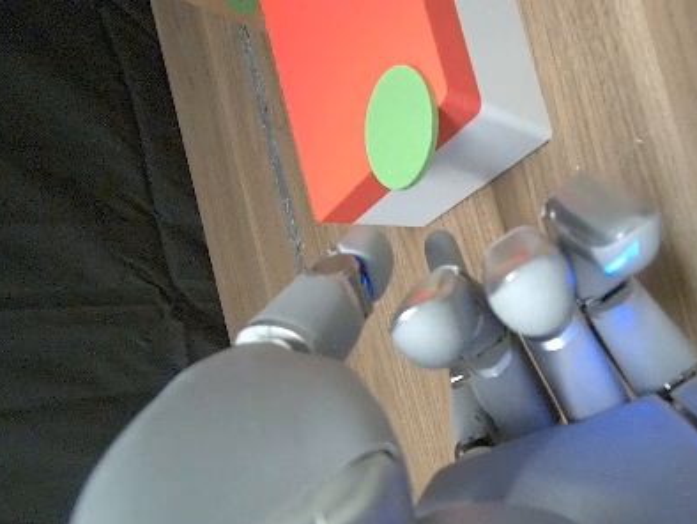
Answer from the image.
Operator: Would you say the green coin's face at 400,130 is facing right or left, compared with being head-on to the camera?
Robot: left
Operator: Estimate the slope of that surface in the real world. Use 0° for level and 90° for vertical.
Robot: 2°
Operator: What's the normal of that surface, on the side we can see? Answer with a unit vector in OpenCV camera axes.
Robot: (-0.84, 0.03, -0.55)
